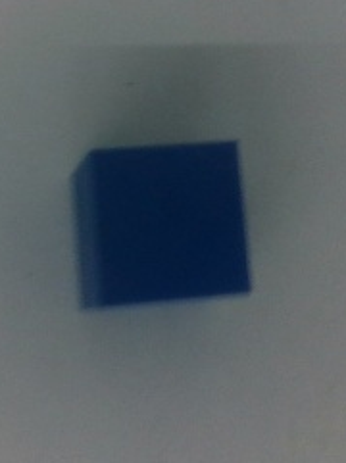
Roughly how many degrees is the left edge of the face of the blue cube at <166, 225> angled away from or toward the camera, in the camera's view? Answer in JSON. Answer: {"direction": "toward", "degrees": 12}
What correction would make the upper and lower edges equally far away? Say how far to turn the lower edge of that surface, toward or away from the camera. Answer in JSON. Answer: {"turn": "away", "degrees": 6}
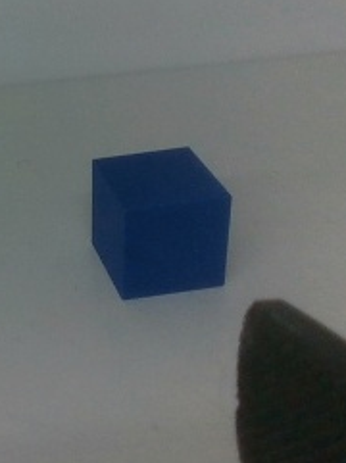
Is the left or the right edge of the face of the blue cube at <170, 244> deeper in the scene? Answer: The right edge
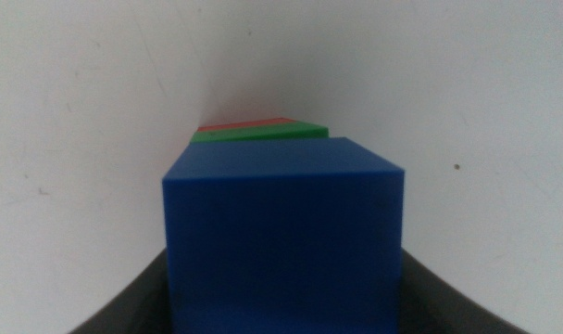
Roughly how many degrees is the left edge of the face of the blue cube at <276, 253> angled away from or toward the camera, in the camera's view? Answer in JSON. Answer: {"direction": "toward", "degrees": 10}
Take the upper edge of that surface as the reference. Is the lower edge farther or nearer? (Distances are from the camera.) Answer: Farther
